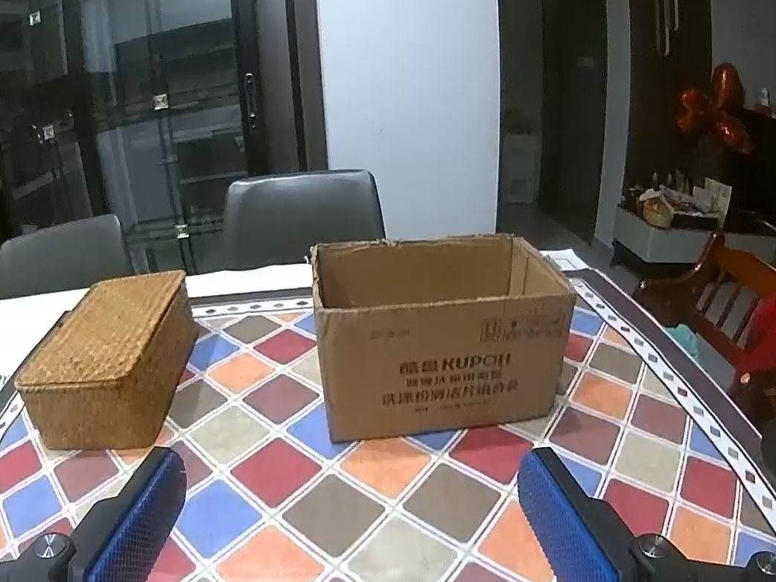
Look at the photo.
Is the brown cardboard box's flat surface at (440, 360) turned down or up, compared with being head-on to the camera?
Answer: down
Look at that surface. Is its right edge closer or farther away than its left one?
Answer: farther away
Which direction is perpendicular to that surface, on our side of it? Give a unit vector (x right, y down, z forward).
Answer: x=0.14, y=0.47, z=-0.87
